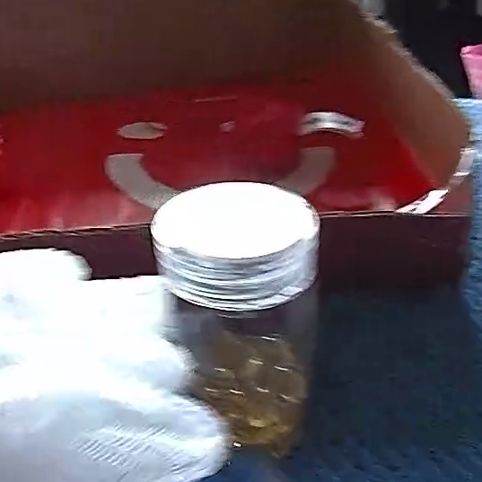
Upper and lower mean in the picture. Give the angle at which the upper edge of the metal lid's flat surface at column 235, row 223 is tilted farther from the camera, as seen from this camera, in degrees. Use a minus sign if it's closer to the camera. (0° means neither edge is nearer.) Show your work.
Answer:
Normal (right, down, forward): (-0.03, -0.81, -0.58)
Result: 56
